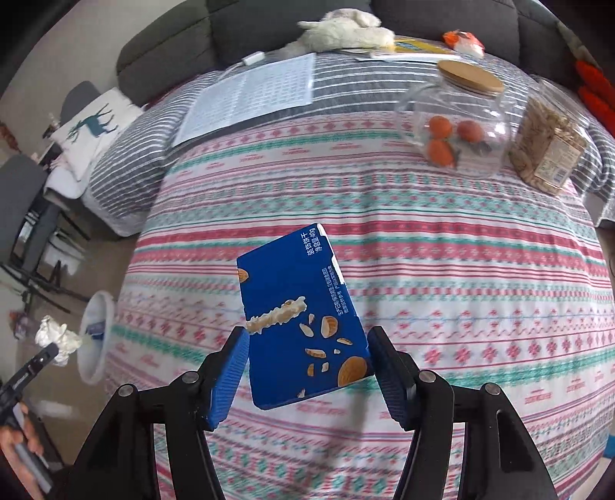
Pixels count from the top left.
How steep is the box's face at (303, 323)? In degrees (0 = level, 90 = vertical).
4 deg
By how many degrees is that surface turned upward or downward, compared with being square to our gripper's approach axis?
43 deg up
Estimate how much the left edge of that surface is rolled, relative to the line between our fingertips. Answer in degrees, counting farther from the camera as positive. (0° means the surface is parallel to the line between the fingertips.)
13
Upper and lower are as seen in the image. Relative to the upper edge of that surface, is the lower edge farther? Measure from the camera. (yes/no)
No
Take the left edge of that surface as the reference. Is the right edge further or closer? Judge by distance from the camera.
Closer
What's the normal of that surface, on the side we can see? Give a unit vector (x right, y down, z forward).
x=-0.22, y=-0.54, z=-0.81
